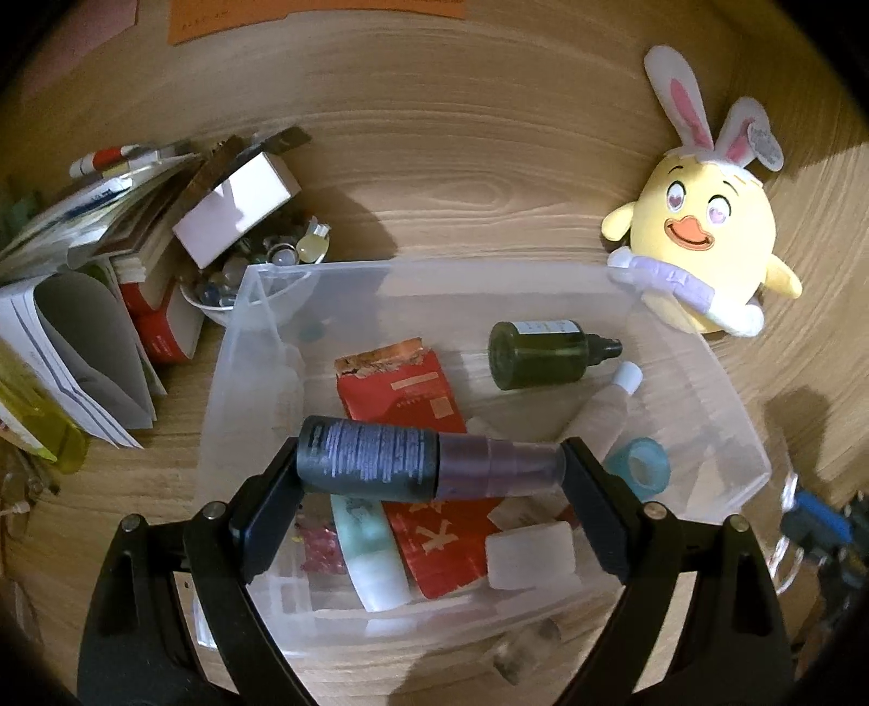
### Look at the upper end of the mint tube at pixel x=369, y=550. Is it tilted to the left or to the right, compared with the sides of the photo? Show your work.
Ends: upper x=349, y=491; lower x=392, y=608
Result: To the left.

